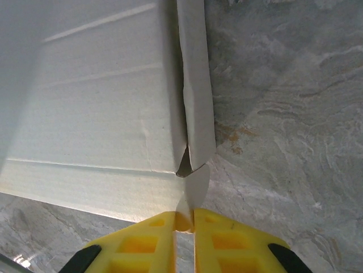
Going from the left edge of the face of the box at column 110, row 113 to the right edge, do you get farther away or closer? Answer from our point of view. closer
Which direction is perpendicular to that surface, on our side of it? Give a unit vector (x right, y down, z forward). [-0.45, 0.11, -0.88]
